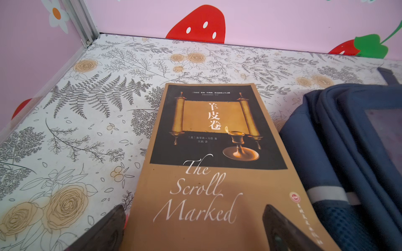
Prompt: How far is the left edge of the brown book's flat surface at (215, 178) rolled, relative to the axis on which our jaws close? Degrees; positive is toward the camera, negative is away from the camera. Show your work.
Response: Normal (right, down, forward): [0.09, -0.72, -0.68]
Line between the fingertips: [1.00, 0.00, 0.05]
Result: 3

